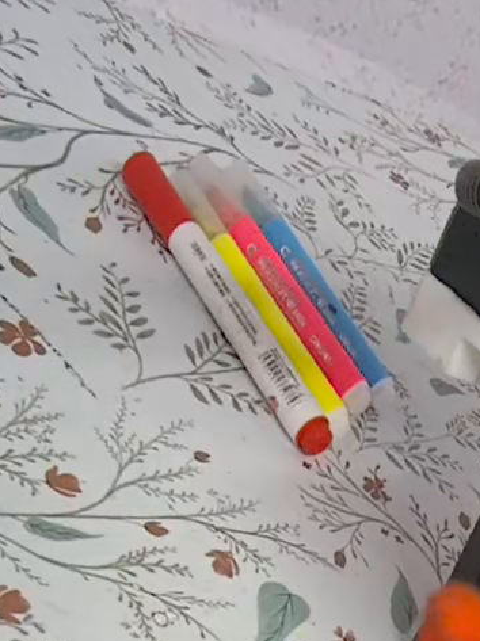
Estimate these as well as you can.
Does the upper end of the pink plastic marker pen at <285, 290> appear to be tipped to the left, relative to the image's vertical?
Yes.
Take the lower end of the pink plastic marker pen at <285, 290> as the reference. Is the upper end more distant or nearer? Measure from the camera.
More distant.
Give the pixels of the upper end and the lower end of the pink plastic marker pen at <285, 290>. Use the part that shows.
<195, 158> and <365, 406>
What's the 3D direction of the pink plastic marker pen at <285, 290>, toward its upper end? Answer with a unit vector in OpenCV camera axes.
x=-0.48, y=-0.66, z=0.58
